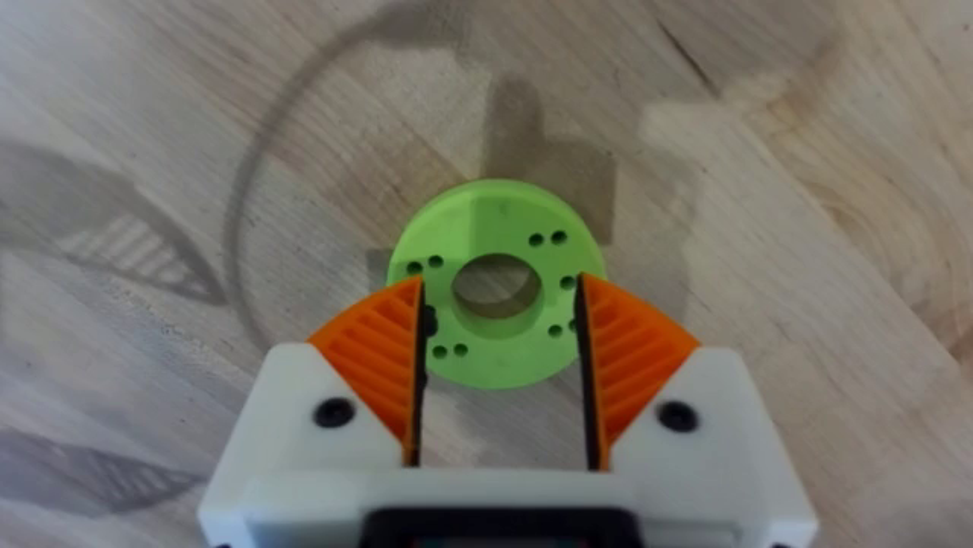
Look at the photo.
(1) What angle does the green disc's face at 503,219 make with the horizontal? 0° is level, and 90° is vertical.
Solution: 1 degree.
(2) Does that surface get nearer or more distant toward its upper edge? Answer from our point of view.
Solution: Nearer.
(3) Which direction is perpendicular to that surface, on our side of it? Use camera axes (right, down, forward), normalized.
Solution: (-0.01, 0.40, -0.92)
